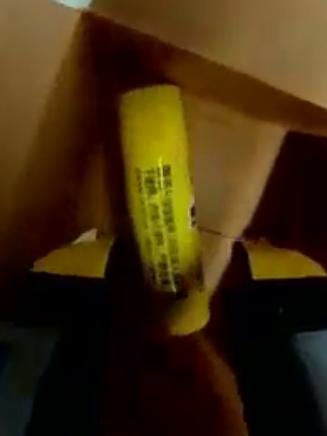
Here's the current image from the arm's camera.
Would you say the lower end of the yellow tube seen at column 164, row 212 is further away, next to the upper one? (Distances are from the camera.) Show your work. Ends: lower column 185, row 335; upper column 146, row 86
Axis, upper to lower (right, down, forward): (0.14, 0.94, 0.31)
Result: Yep.
